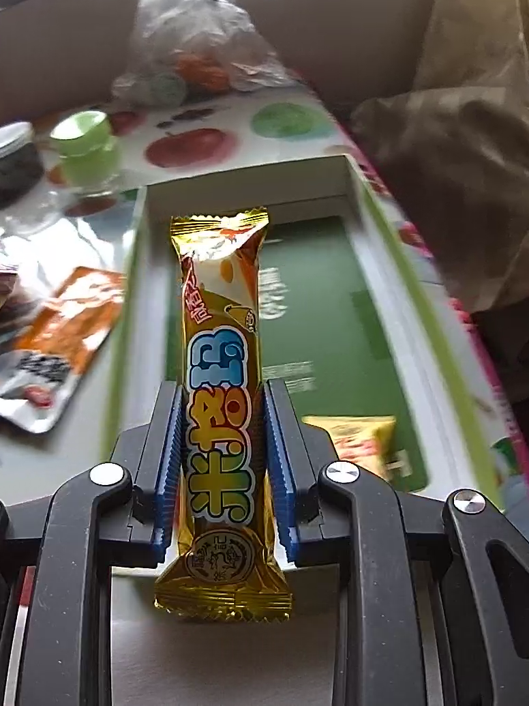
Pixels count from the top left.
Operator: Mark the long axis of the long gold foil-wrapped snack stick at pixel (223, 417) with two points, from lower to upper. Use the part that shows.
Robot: (230, 621) and (215, 210)
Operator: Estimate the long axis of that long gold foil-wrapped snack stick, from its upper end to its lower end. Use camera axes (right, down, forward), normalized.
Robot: x=0.08, y=0.93, z=-0.35
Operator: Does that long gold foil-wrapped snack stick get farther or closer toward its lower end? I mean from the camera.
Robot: closer
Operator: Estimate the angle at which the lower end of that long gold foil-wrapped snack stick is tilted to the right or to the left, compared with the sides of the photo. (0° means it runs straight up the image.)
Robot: right by 2 degrees
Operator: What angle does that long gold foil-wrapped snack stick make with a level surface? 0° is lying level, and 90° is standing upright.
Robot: 15 degrees
